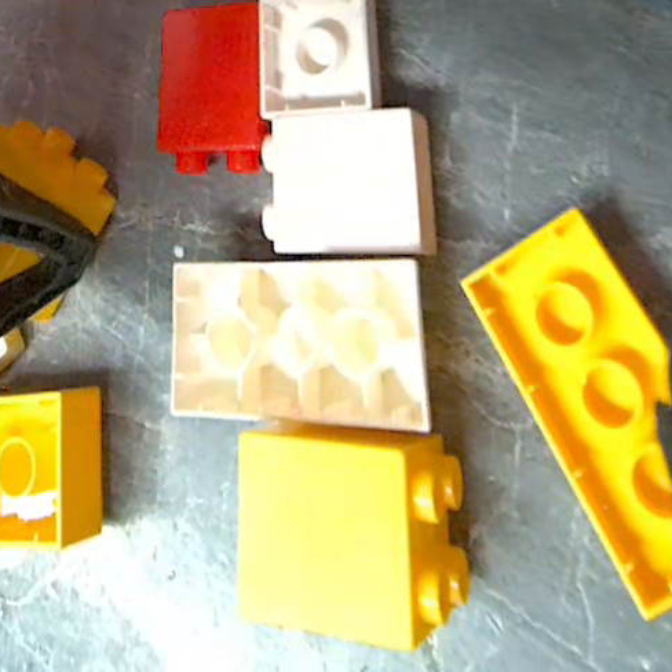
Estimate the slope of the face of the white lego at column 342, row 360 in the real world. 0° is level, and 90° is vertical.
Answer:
3°
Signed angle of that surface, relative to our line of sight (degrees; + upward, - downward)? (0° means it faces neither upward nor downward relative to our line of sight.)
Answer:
0
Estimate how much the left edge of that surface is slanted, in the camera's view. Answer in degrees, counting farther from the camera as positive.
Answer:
21
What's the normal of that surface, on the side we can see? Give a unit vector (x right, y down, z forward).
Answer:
x=-0.36, y=-0.02, z=-0.93
